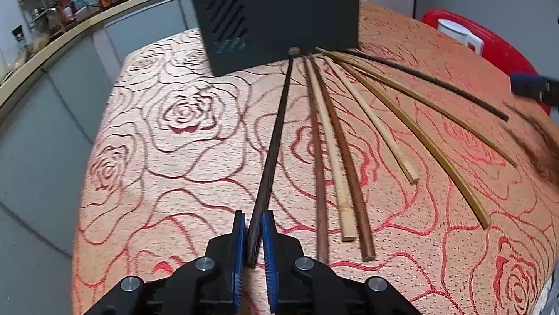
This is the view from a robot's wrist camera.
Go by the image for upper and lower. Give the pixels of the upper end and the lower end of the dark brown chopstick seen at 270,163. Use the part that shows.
292,58 and 246,266
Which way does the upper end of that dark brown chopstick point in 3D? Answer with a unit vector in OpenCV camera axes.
x=0.14, y=-0.73, z=0.67
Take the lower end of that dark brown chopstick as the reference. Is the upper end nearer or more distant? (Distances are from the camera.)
More distant
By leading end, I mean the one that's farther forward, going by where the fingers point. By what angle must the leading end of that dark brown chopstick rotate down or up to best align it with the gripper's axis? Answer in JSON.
{"turn": "down", "degrees": 34}
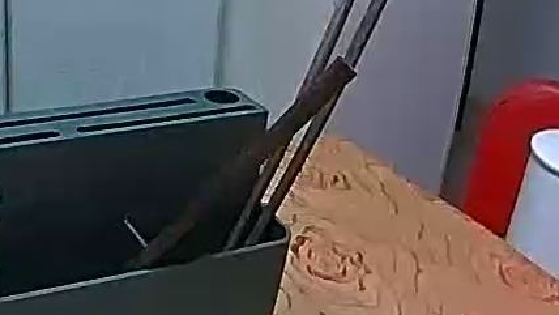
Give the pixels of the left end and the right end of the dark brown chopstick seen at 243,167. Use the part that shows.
133,266 and 349,64
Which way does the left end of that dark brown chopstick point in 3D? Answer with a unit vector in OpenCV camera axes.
x=-0.73, y=0.66, z=0.17
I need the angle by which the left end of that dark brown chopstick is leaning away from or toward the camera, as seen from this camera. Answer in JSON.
{"direction": "away", "degrees": 12}
